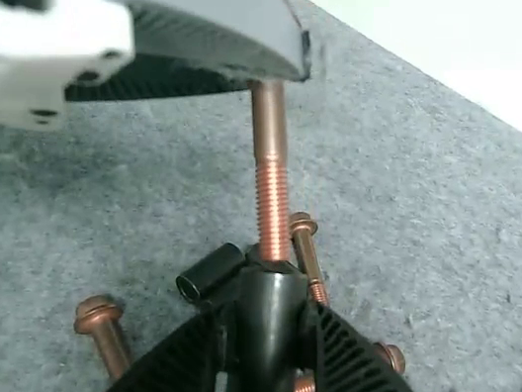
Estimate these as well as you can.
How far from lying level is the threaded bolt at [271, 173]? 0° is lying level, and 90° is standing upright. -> 40°
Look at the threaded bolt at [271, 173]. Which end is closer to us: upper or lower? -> lower
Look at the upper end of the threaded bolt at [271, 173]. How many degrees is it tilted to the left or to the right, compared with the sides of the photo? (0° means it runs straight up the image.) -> left by 2°
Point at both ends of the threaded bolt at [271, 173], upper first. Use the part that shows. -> [268, 80] and [274, 260]
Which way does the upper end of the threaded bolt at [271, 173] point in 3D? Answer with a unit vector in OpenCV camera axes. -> [-0.03, -0.99, 0.09]
